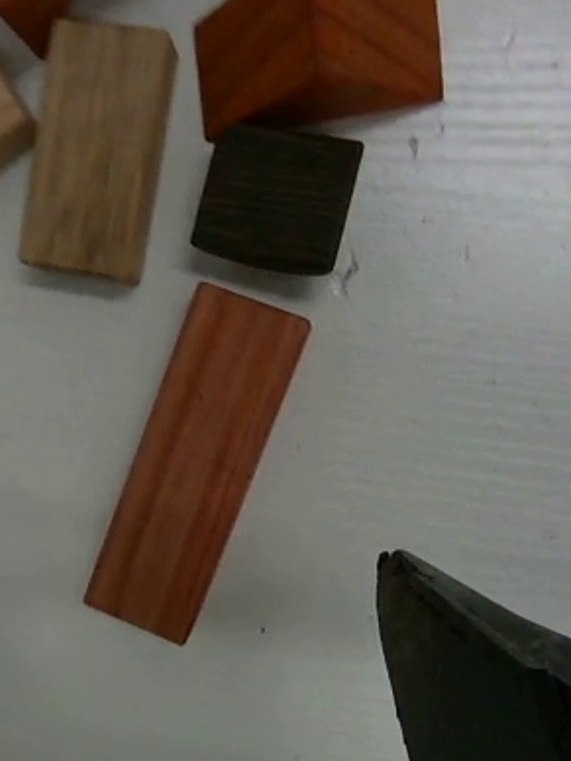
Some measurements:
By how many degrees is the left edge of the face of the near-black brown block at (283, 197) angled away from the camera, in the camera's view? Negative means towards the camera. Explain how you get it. Normal (right, down, forward): (-0.07, 0.01, -1.00)
Result: 4
